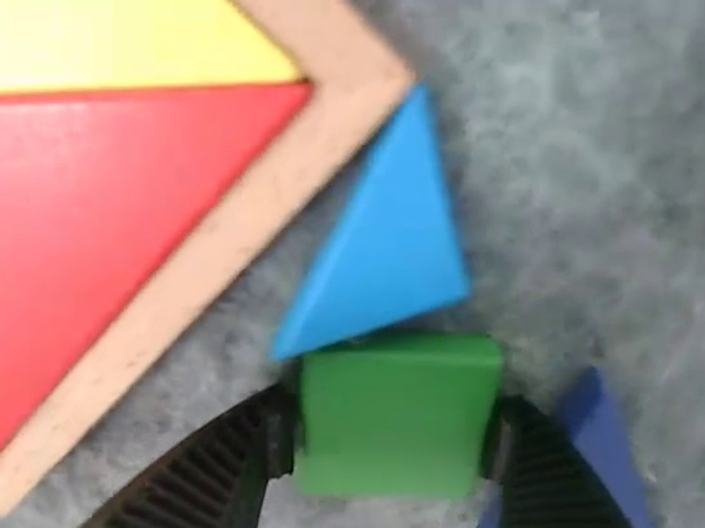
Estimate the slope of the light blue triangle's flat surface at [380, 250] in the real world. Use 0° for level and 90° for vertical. 3 degrees
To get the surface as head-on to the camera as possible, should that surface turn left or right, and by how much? Turn it 5 degrees left
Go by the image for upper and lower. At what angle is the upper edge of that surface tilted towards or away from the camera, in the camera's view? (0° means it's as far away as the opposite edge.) 25 degrees towards
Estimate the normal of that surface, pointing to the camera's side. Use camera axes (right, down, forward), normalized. (0.04, 0.43, -0.90)
